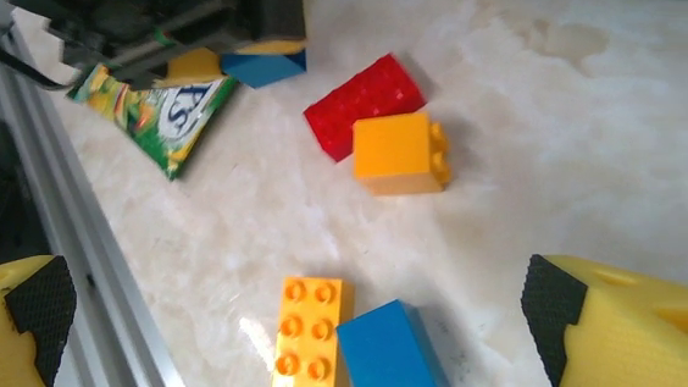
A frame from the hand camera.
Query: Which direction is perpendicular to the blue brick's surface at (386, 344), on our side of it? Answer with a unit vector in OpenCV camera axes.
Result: (-0.37, -0.29, -0.89)
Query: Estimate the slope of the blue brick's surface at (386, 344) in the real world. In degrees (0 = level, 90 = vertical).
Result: 0°.
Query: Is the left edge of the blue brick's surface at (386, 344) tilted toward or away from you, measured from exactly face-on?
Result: Away.
